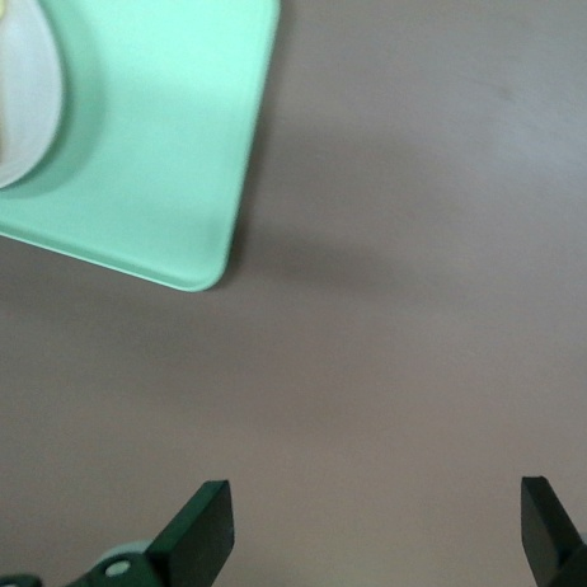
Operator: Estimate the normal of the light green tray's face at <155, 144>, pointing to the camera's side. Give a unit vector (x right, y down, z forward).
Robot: x=-0.26, y=0.31, z=-0.92
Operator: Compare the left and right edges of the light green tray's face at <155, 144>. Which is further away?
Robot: Left.
